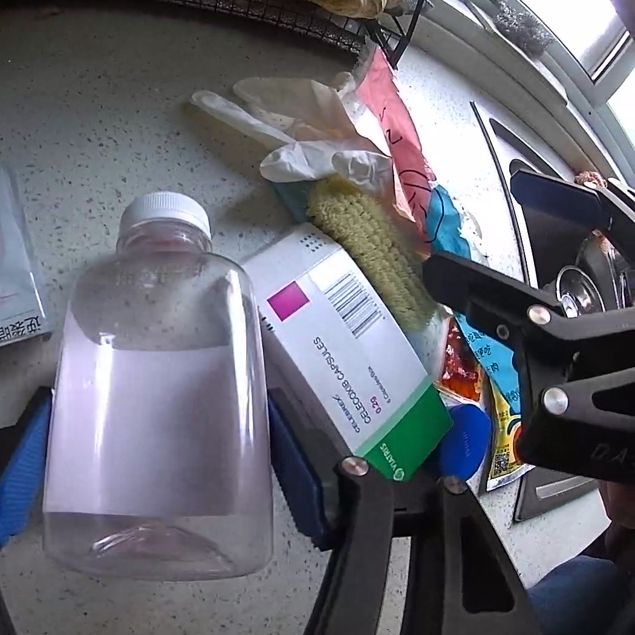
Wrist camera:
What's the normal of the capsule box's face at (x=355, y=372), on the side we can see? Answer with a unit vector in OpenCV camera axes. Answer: (0.42, -0.26, -0.87)
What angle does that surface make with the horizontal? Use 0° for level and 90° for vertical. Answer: 2 degrees
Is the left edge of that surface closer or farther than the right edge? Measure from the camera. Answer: closer
